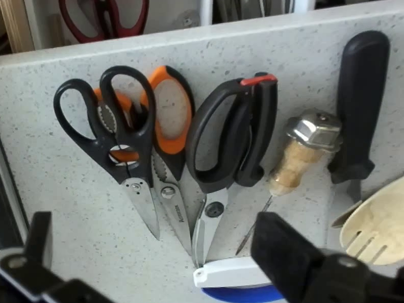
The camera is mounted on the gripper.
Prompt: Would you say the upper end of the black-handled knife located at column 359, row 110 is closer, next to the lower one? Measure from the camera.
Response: yes

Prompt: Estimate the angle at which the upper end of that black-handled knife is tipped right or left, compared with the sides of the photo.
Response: right by 5 degrees

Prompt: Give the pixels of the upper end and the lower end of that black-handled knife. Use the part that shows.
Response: column 366, row 31 and column 352, row 184

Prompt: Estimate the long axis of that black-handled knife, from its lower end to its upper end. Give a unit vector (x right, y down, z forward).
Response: [-0.15, -0.83, -0.54]

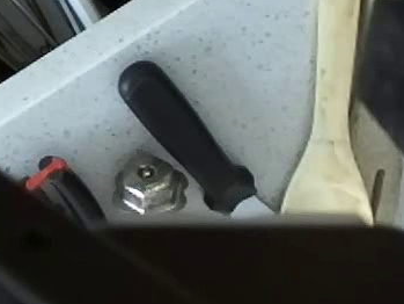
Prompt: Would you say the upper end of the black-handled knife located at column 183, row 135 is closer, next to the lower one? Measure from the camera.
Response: yes

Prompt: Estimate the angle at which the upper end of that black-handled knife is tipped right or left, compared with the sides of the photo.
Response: left by 39 degrees

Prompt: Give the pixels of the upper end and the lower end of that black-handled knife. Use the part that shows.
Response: column 128, row 67 and column 242, row 207

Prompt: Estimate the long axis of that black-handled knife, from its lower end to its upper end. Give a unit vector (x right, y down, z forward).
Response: [-0.46, -0.58, -0.67]

